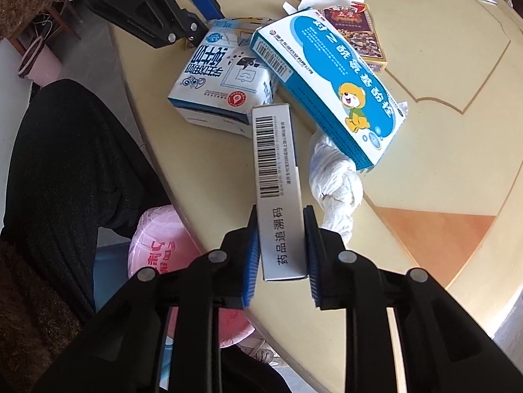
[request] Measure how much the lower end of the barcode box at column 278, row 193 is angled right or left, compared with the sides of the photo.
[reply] Right by 5 degrees
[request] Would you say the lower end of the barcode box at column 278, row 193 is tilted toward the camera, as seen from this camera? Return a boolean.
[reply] True
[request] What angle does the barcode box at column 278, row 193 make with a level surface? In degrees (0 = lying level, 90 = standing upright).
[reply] 1 degree
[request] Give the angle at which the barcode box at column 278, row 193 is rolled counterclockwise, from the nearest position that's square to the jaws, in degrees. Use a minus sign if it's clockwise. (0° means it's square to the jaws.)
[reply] 6
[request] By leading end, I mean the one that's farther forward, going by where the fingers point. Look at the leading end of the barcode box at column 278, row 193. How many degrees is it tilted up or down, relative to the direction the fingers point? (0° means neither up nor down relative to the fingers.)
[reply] Up by 58 degrees
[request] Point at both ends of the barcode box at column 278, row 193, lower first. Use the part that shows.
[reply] column 286, row 281 and column 270, row 104
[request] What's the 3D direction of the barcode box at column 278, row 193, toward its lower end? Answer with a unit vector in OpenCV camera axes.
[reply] (0.07, 0.99, -0.13)
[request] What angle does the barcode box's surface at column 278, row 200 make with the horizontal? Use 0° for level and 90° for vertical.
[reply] 2 degrees
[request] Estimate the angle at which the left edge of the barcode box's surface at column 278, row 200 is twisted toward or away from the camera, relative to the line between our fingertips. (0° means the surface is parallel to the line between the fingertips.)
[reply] 0 degrees
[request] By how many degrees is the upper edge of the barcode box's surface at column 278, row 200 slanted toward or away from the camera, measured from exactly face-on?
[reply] Away from the camera by 6 degrees
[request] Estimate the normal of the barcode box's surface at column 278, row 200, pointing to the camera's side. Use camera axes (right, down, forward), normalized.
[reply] (-0.09, -0.12, -0.99)
